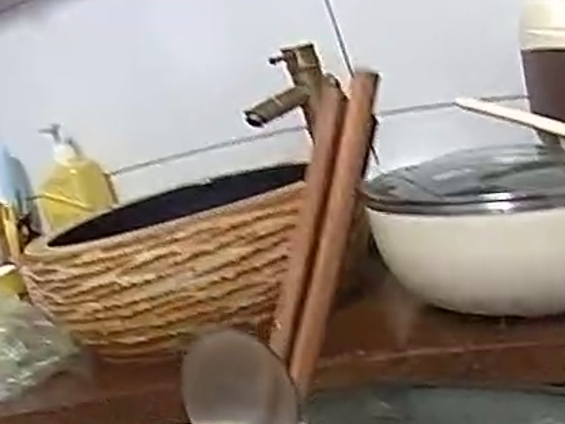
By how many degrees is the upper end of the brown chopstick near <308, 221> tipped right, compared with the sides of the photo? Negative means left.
12
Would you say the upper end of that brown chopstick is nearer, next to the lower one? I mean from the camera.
No.
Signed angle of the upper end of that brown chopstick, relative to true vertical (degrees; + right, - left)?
28
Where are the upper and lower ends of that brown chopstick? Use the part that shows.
<335, 83> and <277, 360>
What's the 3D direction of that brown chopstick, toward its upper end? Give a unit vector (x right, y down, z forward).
[0.22, -0.96, 0.17]
